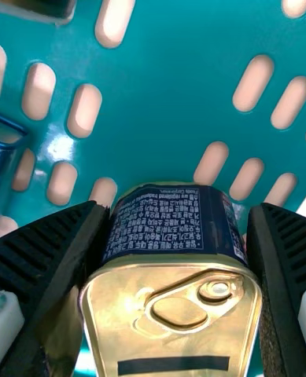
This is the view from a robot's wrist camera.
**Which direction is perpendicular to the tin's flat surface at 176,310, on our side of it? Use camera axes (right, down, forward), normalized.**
[-0.06, 0.41, -0.91]

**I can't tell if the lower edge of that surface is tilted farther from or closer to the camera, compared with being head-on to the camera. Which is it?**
Farther from the camera

